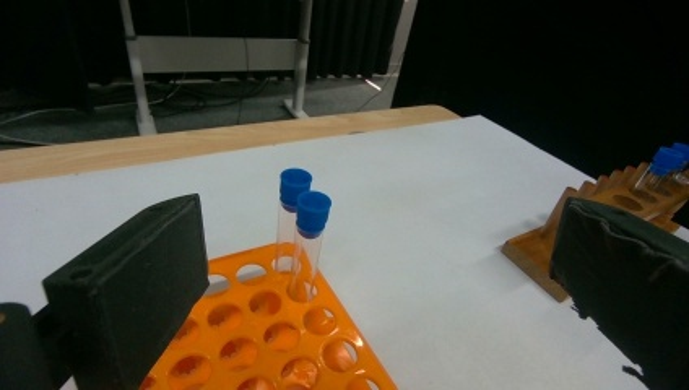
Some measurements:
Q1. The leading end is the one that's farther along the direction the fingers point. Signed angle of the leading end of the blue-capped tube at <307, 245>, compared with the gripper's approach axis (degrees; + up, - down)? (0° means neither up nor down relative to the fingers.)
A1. -69

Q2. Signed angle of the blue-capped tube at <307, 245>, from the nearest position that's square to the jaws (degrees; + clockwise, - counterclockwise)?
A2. 10

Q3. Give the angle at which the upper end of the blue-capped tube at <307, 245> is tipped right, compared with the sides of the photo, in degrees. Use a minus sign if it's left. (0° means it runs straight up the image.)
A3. 9

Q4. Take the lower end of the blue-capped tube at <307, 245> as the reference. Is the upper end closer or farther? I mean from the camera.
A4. Closer

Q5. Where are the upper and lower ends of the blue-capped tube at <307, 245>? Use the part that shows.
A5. <316, 191> and <299, 301>

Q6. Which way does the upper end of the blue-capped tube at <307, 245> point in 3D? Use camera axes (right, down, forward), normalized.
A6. x=0.17, y=-0.78, z=-0.61

